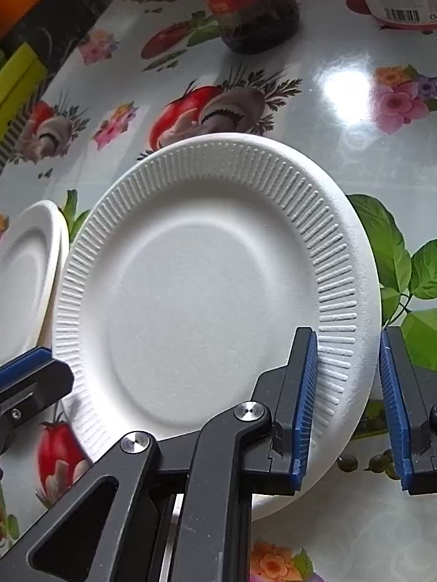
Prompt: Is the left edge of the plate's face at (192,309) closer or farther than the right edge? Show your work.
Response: Normal (right, down, forward): (-0.52, -0.20, -0.83)
Result: farther

